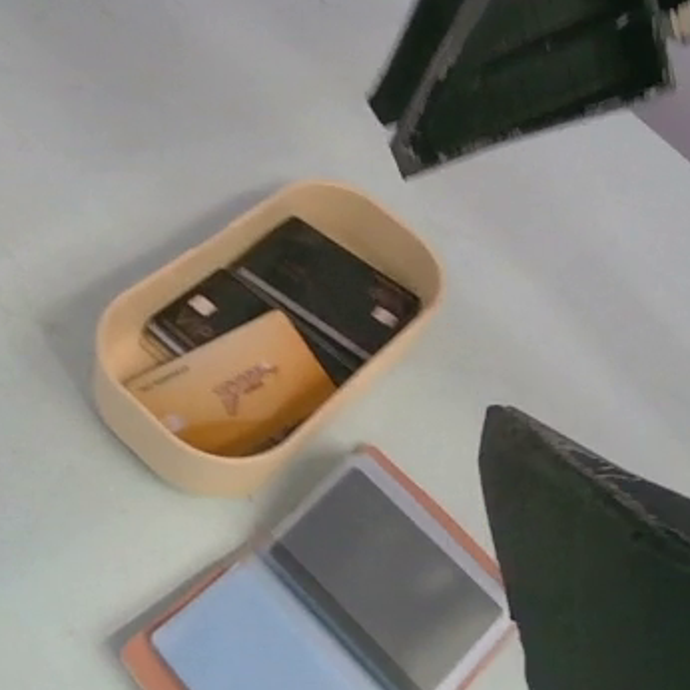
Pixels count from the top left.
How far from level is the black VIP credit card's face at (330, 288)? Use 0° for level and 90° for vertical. 3 degrees
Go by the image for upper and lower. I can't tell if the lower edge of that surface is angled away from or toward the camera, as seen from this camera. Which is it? toward
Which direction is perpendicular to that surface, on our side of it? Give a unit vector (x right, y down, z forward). (0.29, -0.55, -0.78)
